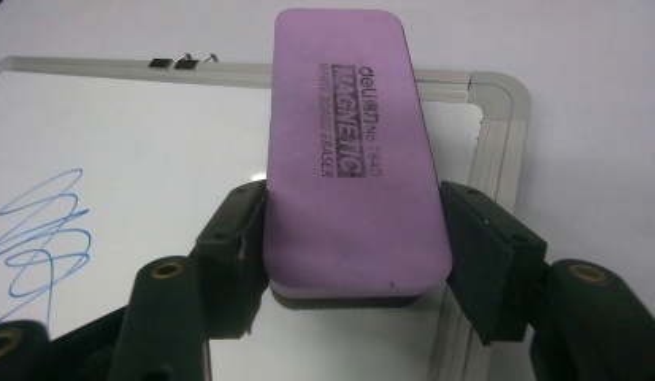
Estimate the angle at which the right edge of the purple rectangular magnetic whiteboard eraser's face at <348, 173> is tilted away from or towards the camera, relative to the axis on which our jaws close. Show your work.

Normal (right, down, forward): [0.05, -0.46, -0.88]
Line between the fingertips: [1.00, 0.01, 0.03]
Result: away by 1 degree

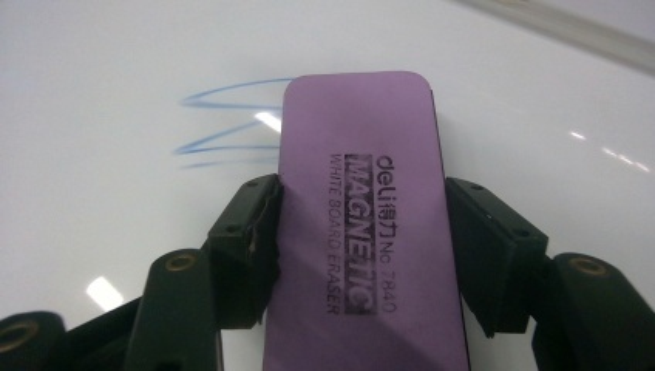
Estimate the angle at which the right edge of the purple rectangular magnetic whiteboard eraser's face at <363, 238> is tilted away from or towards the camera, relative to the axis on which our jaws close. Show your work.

Normal (right, down, forward): [-0.09, -0.39, -0.92]
Line between the fingertips: [1.00, 0.01, 0.01]
Result: towards by 5 degrees

